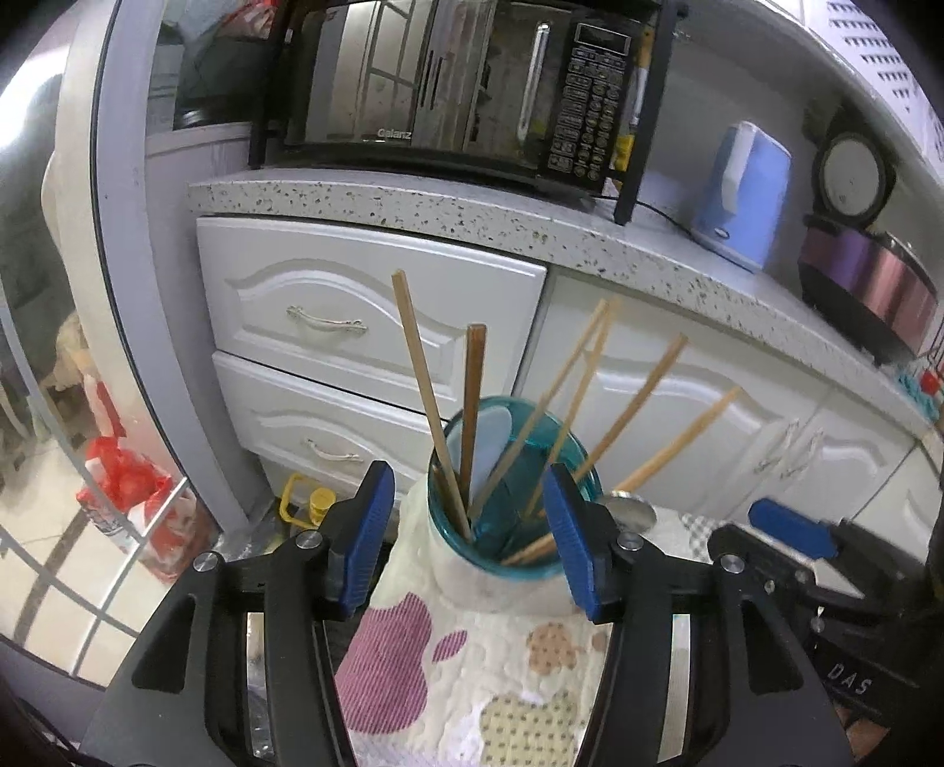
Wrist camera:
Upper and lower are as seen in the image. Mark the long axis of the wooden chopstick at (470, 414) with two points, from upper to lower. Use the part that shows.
(477, 323) and (463, 503)

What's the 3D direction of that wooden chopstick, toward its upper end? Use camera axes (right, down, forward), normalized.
x=0.07, y=-0.90, z=-0.43

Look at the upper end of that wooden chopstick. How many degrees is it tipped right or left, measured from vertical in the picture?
5 degrees right

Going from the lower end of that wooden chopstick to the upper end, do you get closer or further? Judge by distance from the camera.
closer

